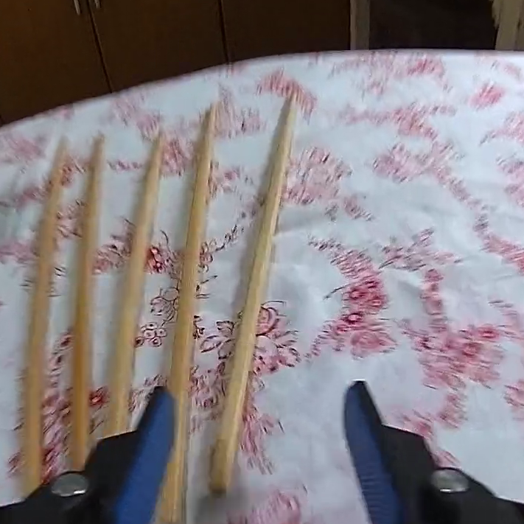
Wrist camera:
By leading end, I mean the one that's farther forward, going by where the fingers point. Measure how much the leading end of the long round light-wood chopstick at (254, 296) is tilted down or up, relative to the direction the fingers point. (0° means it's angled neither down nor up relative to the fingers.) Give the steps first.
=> Ends: upper (291, 98); lower (217, 493)
Axis, lower to upper (right, down, forward): [0.13, -0.73, 0.67]
Fingers: [0.00, -0.22, 0.98]
Result: 35 degrees up
